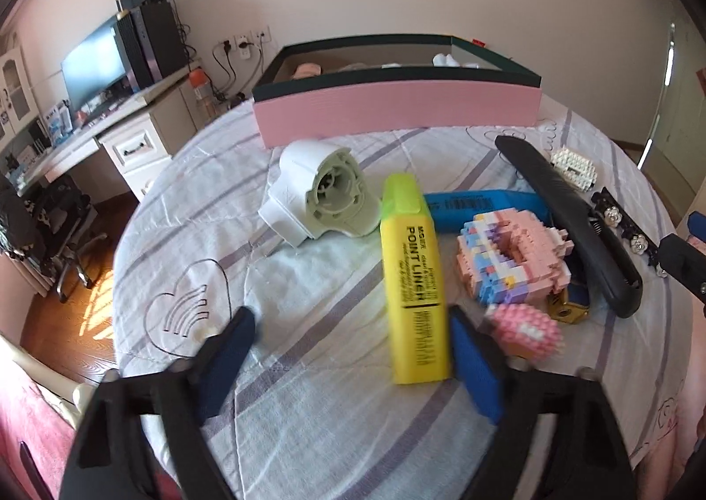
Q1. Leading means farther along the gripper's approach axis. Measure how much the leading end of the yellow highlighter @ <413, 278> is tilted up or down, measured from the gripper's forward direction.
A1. 48 deg up.

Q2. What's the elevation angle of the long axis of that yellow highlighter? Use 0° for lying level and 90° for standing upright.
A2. 15 deg.

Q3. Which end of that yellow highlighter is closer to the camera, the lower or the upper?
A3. Lower.

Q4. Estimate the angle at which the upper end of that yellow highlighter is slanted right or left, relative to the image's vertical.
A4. 6 deg left.

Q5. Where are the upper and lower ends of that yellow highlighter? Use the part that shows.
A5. <399, 172> and <419, 383>

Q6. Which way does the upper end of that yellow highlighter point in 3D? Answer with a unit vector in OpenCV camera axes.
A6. x=-0.02, y=-0.92, z=0.40

